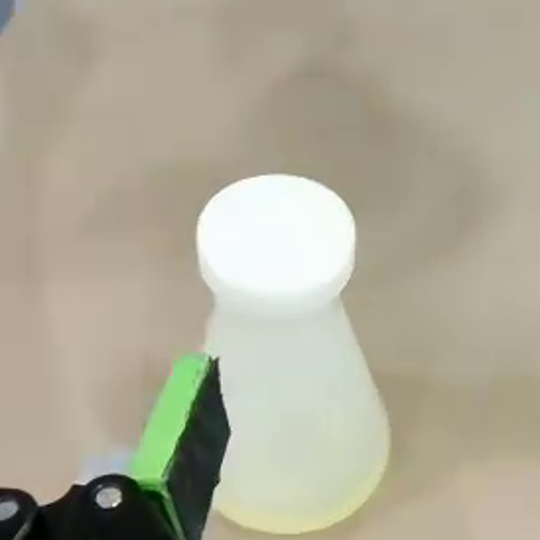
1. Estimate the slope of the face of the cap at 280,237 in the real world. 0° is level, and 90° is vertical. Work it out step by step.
Normal (right, down, forward): [-0.03, -0.63, -0.78]
Up: [-0.02, -0.62, -0.78]
Result: 1°
